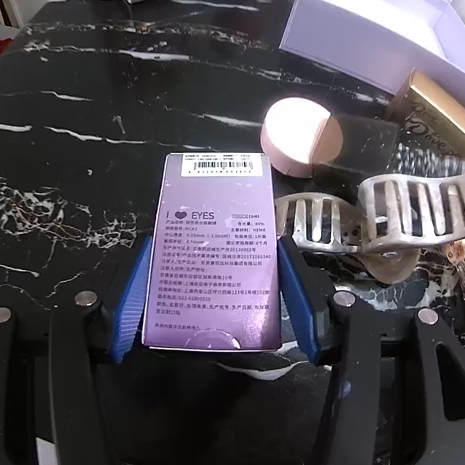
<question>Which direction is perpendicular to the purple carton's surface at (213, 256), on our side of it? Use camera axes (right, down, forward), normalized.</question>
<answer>(0.05, -0.42, -0.91)</answer>
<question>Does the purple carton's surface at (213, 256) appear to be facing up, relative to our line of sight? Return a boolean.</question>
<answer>true</answer>
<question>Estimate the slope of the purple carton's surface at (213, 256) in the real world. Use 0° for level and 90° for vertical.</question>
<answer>9°</answer>
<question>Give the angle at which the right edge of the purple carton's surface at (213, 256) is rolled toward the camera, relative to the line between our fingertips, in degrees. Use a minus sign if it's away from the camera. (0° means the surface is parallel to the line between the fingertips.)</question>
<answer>1</answer>
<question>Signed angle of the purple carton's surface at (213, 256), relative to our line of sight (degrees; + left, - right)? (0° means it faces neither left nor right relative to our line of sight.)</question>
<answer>0</answer>
